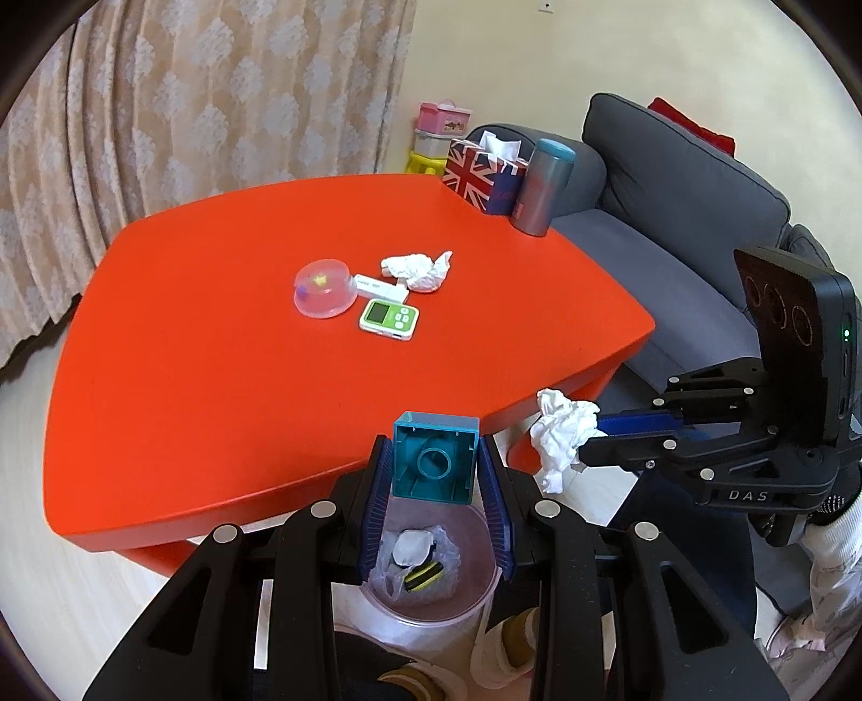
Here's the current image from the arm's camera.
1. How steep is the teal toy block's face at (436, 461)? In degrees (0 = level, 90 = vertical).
49°
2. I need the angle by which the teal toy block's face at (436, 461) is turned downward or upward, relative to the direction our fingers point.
11° up
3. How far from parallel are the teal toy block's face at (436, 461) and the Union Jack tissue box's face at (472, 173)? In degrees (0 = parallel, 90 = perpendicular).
58°
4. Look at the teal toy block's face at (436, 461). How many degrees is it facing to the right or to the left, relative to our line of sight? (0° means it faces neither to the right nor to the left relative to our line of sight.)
7° left
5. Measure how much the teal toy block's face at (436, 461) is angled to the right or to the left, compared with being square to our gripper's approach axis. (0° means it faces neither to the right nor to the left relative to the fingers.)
8° left
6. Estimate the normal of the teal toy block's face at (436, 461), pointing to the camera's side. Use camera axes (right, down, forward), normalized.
(-0.14, 0.04, -0.99)
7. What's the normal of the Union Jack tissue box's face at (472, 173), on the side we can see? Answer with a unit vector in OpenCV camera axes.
(-0.89, 0.21, -0.41)
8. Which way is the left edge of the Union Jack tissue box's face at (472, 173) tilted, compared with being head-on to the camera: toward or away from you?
away
